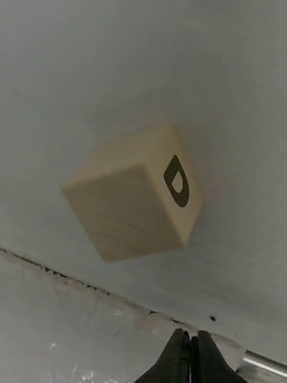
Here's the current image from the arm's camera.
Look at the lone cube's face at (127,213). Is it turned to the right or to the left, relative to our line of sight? Left.
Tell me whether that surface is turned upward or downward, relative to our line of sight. Down.
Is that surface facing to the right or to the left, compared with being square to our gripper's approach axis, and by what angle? Left by 13°.
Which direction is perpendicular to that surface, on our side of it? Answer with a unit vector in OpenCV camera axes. [-0.30, 0.50, -0.81]
